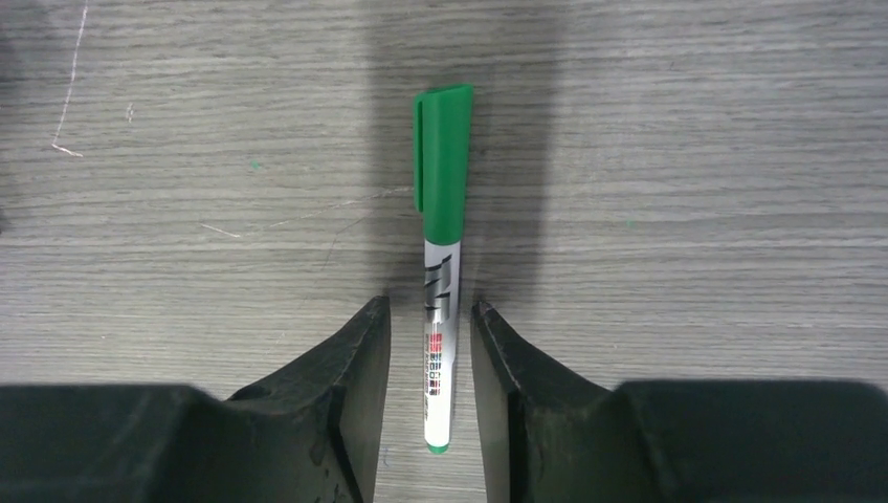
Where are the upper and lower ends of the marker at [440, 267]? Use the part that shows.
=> [443, 84] and [438, 453]
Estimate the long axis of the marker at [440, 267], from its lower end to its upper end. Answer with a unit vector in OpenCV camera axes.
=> x=0.01, y=-0.85, z=-0.52
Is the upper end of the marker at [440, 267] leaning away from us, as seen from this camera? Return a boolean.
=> false
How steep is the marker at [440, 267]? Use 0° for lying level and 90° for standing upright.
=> 2 degrees
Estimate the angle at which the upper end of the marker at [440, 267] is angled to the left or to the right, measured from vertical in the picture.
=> right by 1 degree
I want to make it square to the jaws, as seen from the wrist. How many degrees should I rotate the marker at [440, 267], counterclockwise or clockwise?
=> 0 degrees
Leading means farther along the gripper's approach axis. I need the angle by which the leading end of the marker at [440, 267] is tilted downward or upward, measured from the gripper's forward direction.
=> up by 72 degrees
